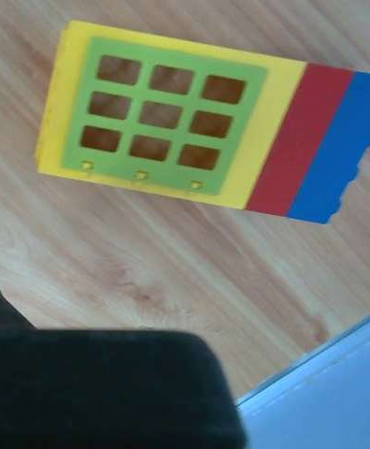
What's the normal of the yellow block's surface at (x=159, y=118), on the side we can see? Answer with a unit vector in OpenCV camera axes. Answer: (0.37, 0.36, -0.86)
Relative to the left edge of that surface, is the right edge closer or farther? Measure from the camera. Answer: farther
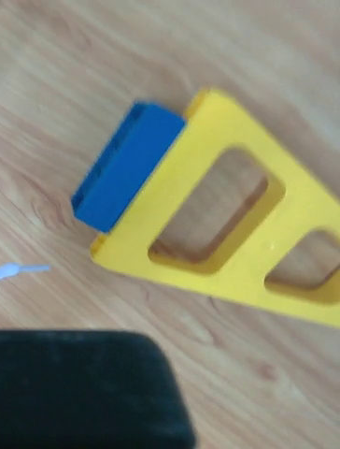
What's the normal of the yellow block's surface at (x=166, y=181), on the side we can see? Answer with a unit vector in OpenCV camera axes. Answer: (0.26, 0.32, -0.91)
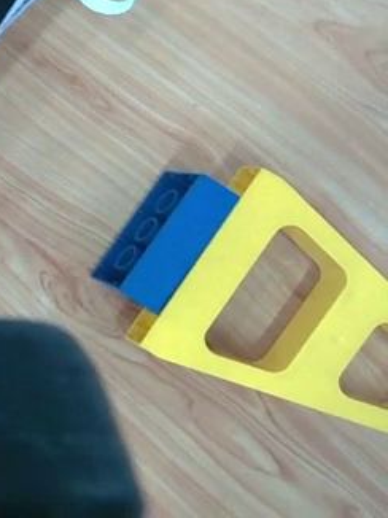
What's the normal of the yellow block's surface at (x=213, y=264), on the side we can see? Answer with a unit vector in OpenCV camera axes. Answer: (0.46, 0.13, -0.88)
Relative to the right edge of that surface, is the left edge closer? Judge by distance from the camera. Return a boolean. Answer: true
